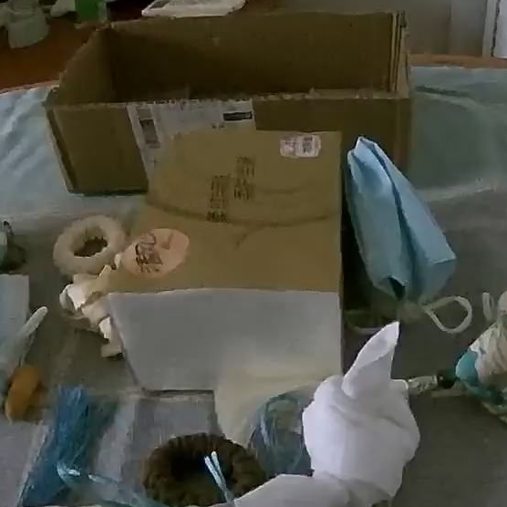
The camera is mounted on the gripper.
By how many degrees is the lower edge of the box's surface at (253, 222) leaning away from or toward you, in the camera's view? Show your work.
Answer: Normal (right, down, forward): x=-0.08, y=-0.77, z=-0.63
Result: 53° toward me
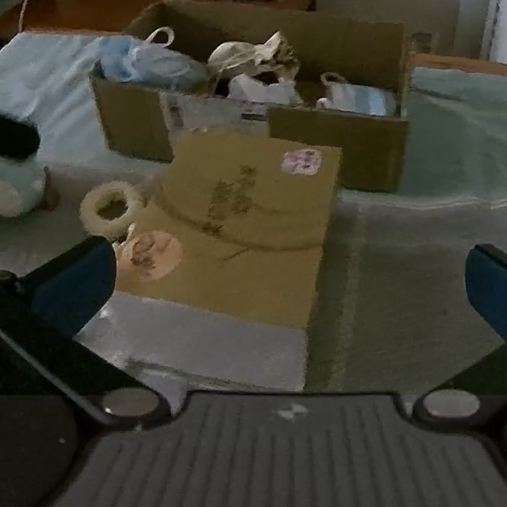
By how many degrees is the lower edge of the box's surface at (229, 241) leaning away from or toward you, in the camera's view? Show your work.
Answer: Normal (right, down, forward): x=-0.02, y=-0.65, z=-0.76
Result: 42° toward me
